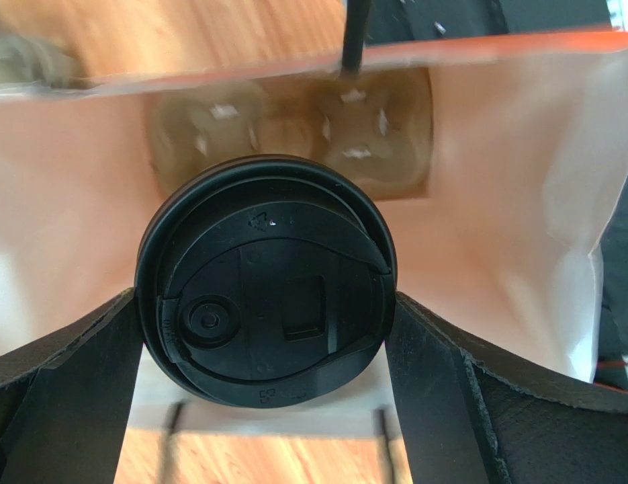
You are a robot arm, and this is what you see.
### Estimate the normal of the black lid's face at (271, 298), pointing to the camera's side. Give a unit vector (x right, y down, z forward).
x=0.23, y=0.34, z=-0.91

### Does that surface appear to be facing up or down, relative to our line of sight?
down

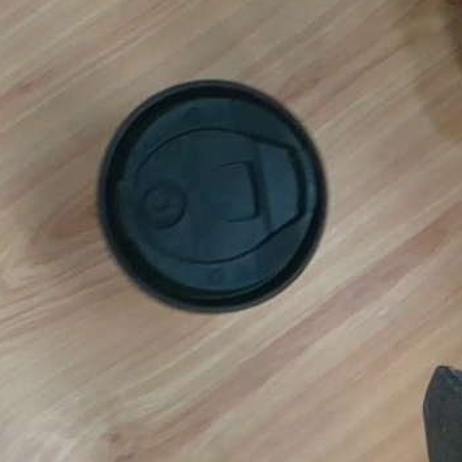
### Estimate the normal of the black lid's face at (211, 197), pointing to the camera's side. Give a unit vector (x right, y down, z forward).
x=0.11, y=-0.05, z=-0.99

